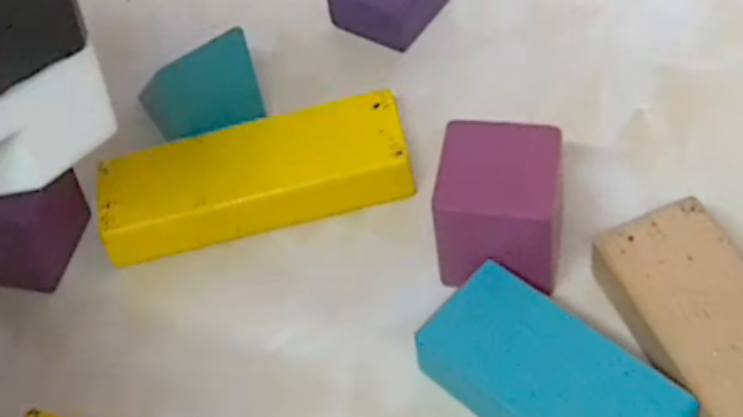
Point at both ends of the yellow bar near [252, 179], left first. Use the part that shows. [96, 220] and [406, 138]
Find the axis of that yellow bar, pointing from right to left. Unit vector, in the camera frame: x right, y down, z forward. x=-0.97, y=0.24, z=-0.05
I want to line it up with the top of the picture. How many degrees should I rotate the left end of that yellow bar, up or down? turn it up by 15°
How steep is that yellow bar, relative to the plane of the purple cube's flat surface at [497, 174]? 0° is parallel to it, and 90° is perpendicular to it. 0°
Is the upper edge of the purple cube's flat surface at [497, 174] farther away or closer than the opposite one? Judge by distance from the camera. farther away
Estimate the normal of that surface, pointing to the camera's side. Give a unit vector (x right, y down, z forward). x=-0.12, y=-0.65, z=-0.75
